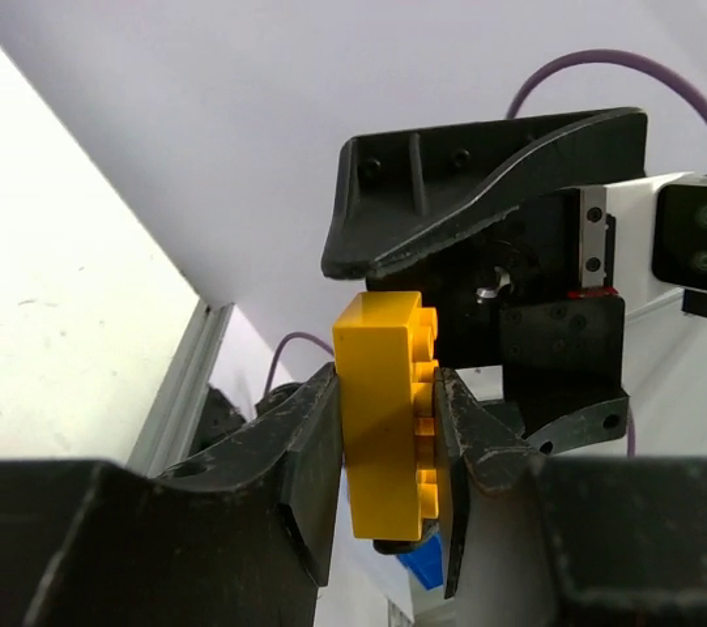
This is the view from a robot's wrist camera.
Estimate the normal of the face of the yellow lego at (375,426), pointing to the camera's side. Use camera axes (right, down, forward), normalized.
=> x=-0.21, y=0.29, z=-0.93
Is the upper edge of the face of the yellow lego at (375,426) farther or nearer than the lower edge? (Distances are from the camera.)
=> nearer
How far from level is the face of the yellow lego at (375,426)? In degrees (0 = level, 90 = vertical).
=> 84°
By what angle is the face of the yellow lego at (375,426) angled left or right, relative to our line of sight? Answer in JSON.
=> {"direction": "left", "degrees": 11}
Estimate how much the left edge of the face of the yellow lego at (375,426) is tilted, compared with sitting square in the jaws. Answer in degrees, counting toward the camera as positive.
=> -6
